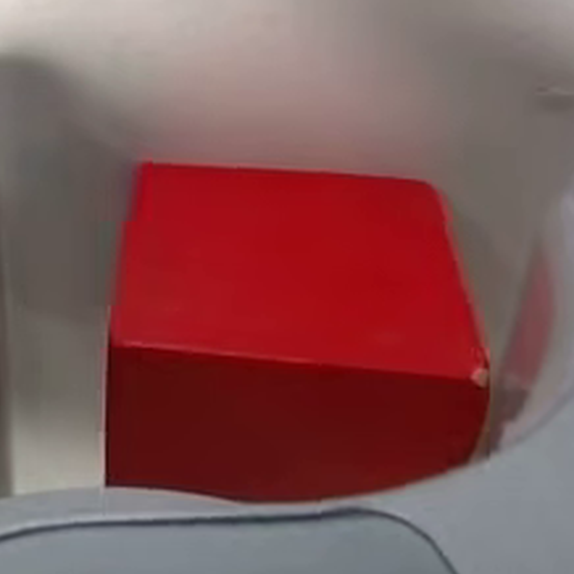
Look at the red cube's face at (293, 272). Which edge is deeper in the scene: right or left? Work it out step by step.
Normal (right, down, forward): (0.10, -0.82, -0.57)
Result: Right
